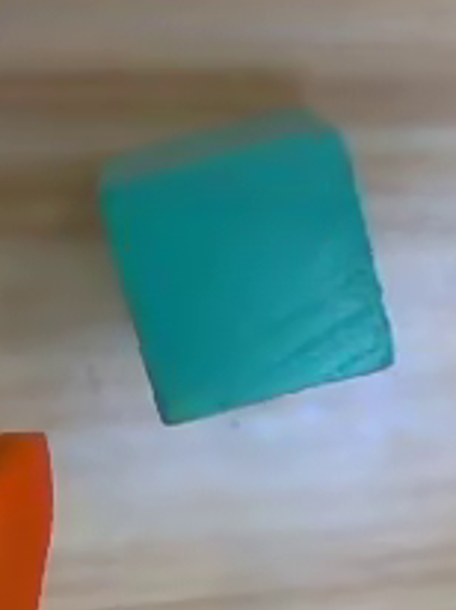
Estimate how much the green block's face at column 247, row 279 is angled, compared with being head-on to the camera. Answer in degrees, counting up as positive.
-12
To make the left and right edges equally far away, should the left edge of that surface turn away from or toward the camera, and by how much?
Turn it 6° away from the camera.
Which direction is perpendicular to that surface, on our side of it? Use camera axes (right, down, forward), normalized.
(0.08, 0.23, -0.97)
